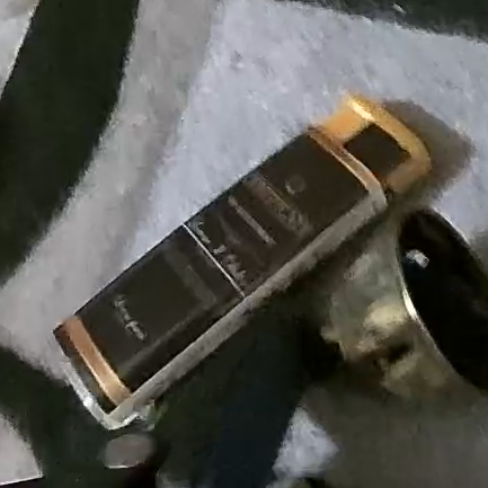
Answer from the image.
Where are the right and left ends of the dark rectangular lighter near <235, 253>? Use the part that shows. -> <402, 116> and <74, 391>
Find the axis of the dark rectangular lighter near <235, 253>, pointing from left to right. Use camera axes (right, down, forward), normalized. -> (0.77, -0.63, 0.11)
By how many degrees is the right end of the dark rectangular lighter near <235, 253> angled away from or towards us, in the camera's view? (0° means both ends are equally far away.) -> away from us by 6 degrees
